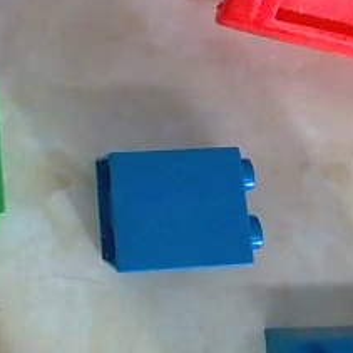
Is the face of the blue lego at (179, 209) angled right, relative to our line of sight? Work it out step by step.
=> Normal (right, down, forward): [0.23, -0.04, -0.97]
Result: yes
